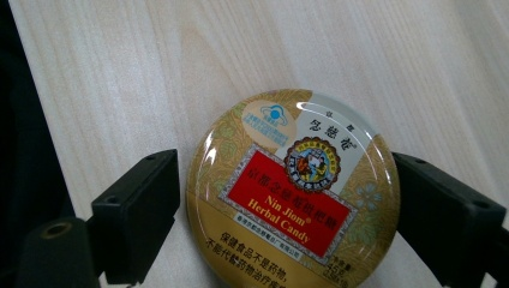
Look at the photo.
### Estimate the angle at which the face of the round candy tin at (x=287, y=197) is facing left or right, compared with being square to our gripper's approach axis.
left by 1°

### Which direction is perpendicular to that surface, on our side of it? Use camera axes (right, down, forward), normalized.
(-0.01, -0.07, -1.00)

